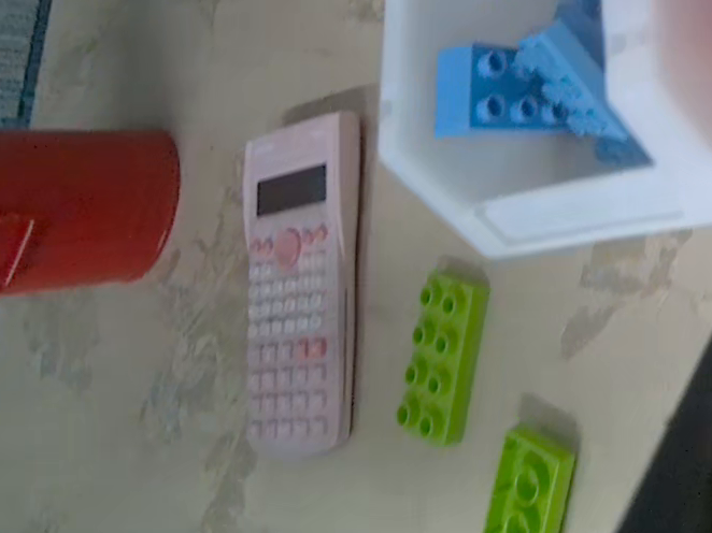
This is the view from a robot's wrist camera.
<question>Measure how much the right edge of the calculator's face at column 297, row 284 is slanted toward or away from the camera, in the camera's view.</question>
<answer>Toward by 59°.</answer>
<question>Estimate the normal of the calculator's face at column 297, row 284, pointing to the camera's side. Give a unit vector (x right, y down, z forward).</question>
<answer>(-0.83, 0.09, -0.55)</answer>
